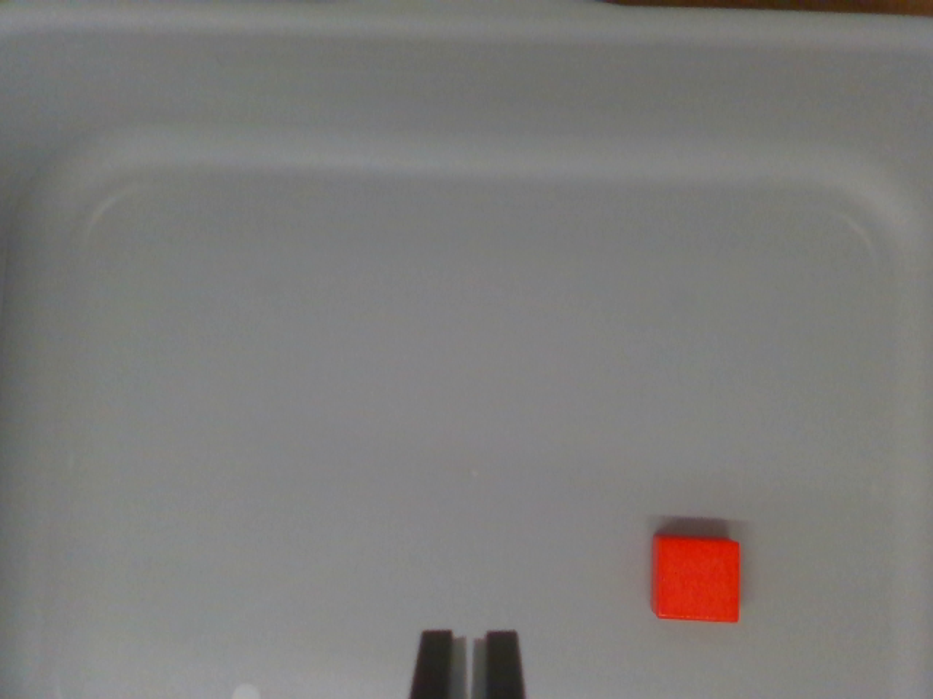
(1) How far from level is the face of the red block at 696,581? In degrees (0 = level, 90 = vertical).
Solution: 7 degrees
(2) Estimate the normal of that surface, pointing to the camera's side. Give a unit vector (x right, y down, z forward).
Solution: x=-0.02, y=-0.17, z=-0.99
